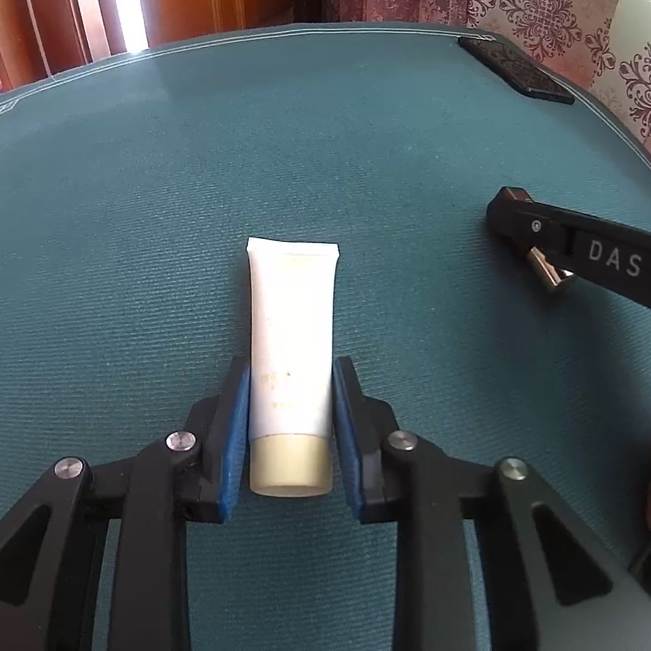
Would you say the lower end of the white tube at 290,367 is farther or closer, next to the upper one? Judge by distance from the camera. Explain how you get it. Ends: lower 289,496; upper 291,238
Axis, upper to lower (right, down, forward): x=0.04, y=0.87, z=-0.48
Result: closer
